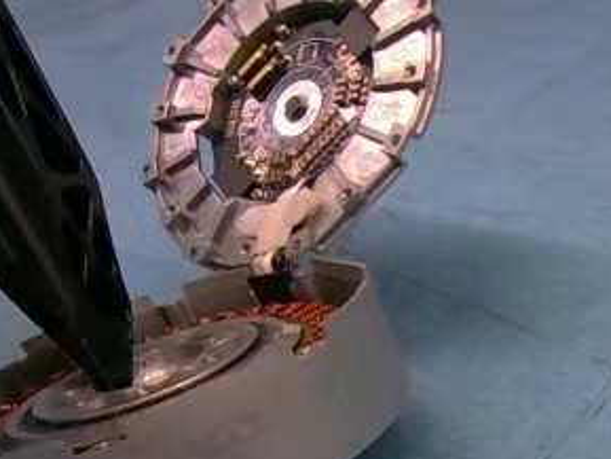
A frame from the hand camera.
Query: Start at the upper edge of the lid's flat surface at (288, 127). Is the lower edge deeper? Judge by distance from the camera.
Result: Nope.
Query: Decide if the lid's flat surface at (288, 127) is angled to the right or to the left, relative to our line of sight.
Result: Left.
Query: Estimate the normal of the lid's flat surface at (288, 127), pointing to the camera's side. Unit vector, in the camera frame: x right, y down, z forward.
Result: x=-0.61, y=-0.43, z=-0.67
